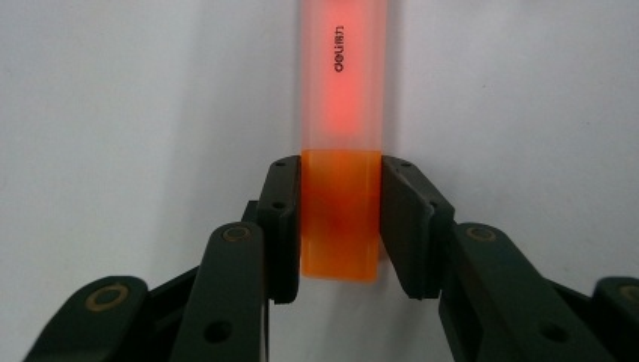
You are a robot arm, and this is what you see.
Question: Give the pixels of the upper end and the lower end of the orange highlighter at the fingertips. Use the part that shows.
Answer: (343, 0) and (339, 279)

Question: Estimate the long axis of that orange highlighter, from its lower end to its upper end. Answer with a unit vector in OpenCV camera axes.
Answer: x=0.00, y=-0.99, z=-0.16

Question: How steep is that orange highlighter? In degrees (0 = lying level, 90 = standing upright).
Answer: 2°

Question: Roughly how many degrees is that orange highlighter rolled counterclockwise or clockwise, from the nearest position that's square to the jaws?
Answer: 0°

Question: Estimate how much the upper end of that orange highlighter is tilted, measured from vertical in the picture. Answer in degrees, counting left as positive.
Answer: -1

